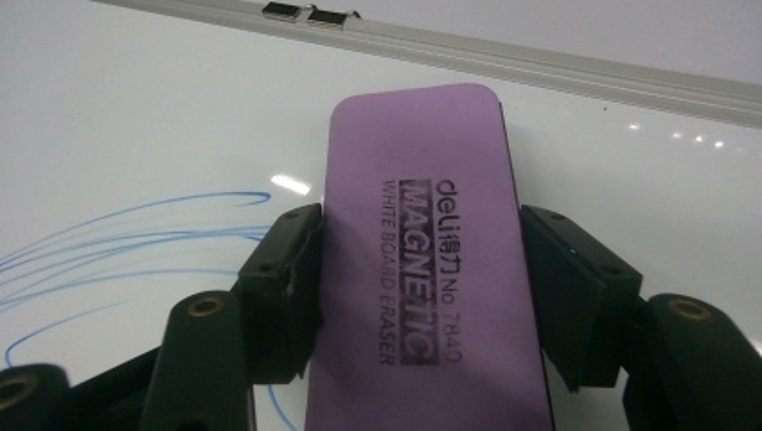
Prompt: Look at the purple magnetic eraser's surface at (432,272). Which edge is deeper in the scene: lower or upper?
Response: Upper.

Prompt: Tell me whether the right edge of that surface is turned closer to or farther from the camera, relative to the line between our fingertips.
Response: Closer.

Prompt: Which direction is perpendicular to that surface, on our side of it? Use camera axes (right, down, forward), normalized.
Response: x=-0.13, y=-0.37, z=-0.92

